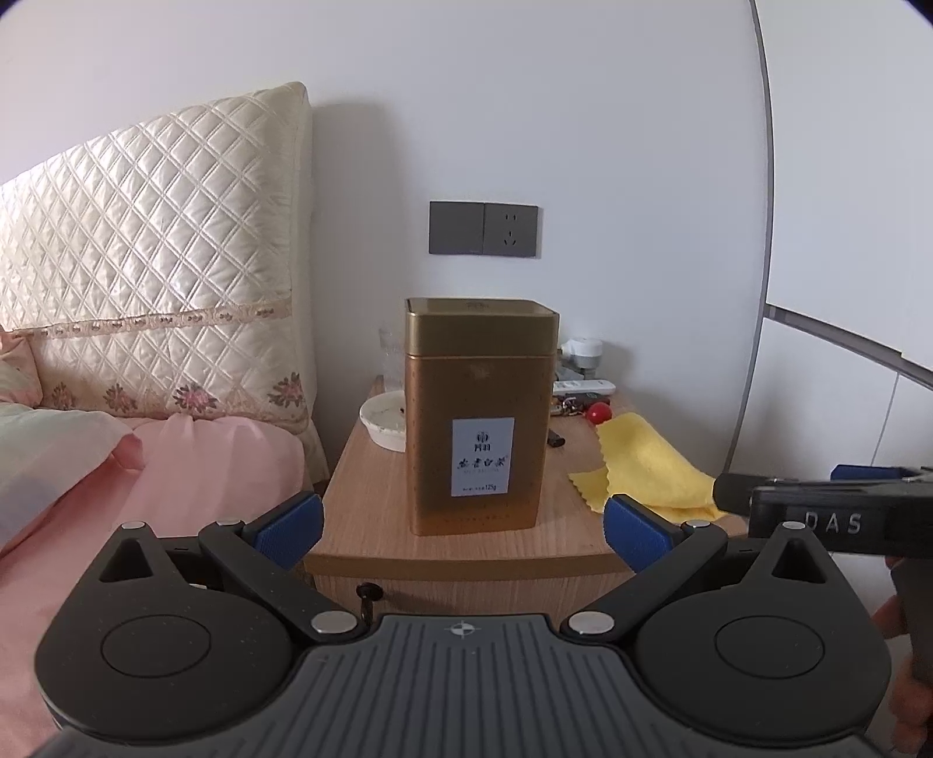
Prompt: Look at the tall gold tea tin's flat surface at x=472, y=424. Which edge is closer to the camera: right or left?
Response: left

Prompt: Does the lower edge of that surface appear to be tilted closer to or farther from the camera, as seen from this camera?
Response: farther

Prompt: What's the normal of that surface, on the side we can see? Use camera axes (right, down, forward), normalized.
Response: x=0.19, y=0.31, z=-0.93

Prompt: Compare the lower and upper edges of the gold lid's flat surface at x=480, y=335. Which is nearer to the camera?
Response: upper

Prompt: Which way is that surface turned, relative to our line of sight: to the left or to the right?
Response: right

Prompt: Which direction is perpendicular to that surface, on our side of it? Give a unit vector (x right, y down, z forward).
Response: x=0.18, y=0.28, z=-0.94

